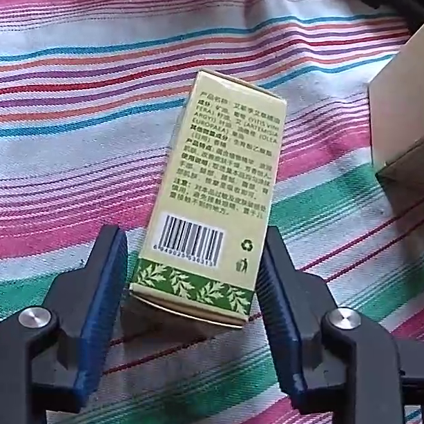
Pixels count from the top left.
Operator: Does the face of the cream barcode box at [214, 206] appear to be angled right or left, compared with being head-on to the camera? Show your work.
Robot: Normal (right, down, forward): x=0.25, y=-0.29, z=-0.92
Result: right
